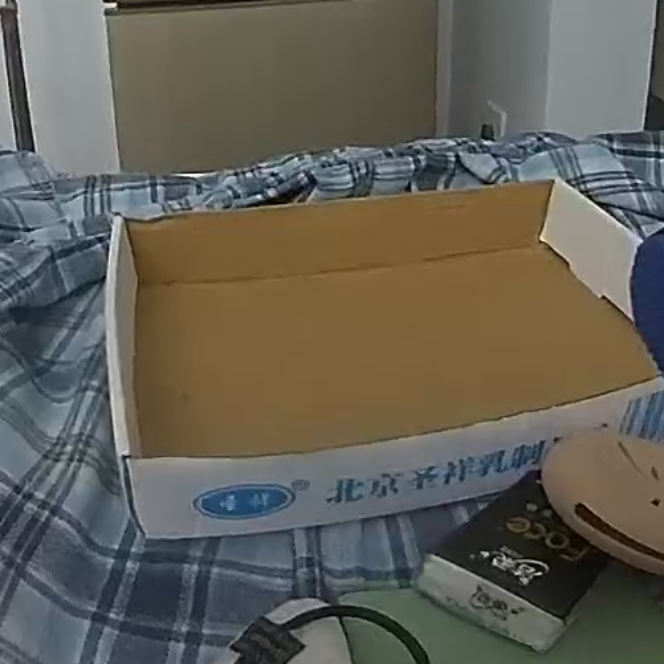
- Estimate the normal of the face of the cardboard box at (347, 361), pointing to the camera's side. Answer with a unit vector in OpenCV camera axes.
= (0.02, -0.82, -0.58)
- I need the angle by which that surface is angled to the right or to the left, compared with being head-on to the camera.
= to the right by 3 degrees
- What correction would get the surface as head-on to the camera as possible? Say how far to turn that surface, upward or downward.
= turn it downward by 53 degrees
